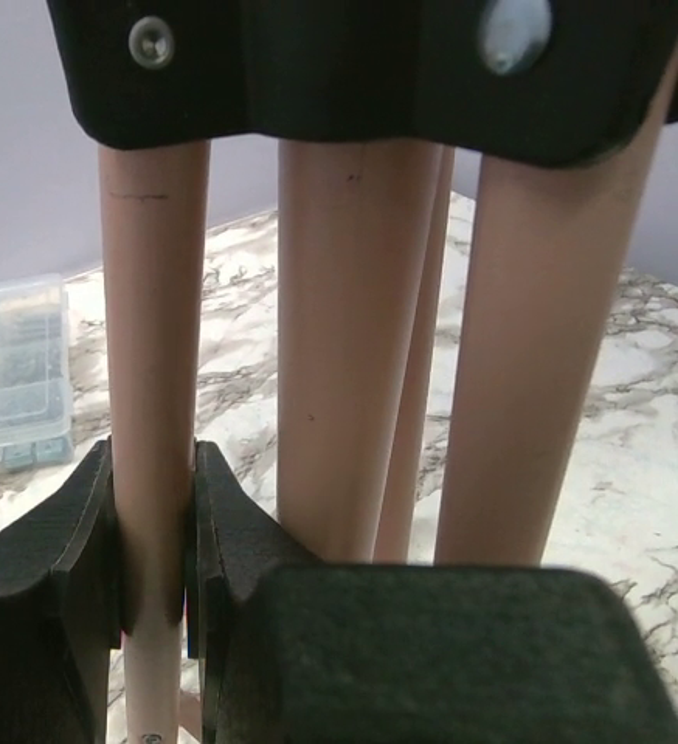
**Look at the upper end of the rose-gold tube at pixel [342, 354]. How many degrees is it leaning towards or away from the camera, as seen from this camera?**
30° towards.

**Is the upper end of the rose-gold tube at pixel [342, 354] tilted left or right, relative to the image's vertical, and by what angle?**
5° right.

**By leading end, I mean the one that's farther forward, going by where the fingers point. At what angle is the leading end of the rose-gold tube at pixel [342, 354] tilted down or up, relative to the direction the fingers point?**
69° up.

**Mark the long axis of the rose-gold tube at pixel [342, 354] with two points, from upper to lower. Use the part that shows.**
[360, 141] and [324, 559]

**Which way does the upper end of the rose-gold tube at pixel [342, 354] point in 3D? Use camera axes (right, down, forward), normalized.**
x=0.07, y=-0.88, z=-0.47

